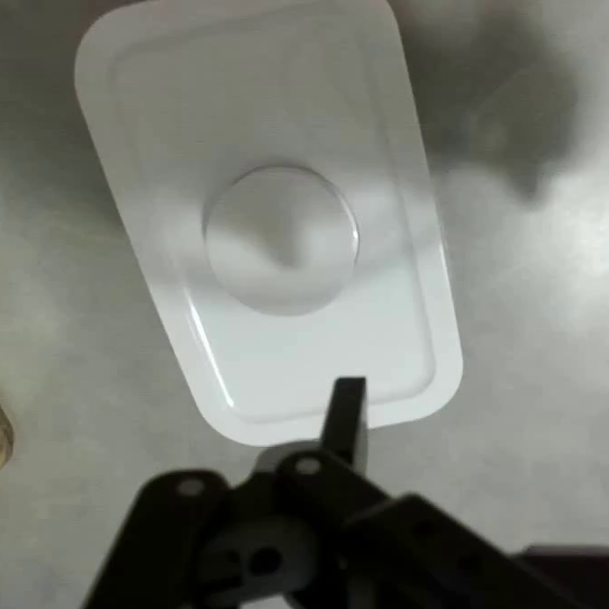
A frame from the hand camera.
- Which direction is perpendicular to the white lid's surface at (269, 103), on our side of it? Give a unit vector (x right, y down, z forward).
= (-0.18, 0.38, -0.91)
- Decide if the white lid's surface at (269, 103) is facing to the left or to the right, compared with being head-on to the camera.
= left
